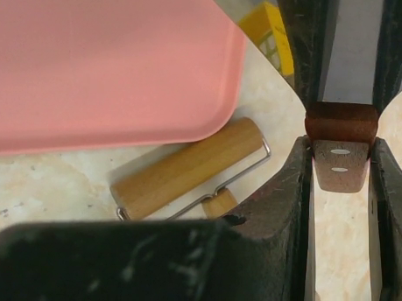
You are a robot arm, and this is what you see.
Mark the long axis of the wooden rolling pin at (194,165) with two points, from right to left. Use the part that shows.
(258,129) and (119,207)
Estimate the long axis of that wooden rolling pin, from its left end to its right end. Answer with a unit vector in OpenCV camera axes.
x=0.84, y=-0.47, z=0.26
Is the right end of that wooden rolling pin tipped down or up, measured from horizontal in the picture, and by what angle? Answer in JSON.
{"direction": "up", "degrees": 29}
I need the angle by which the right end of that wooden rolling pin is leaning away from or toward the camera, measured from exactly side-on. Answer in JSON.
{"direction": "away", "degrees": 14}
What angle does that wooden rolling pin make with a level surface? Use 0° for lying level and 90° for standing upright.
1°
